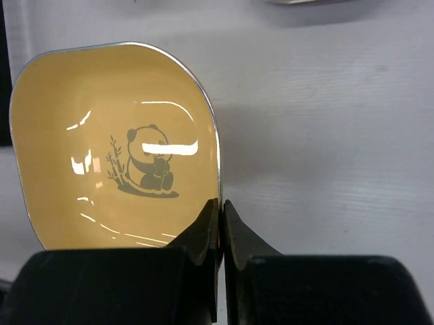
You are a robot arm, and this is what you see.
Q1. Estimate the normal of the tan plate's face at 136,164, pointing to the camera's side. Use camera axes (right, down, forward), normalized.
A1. (-0.27, 0.17, -0.95)

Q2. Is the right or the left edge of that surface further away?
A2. left

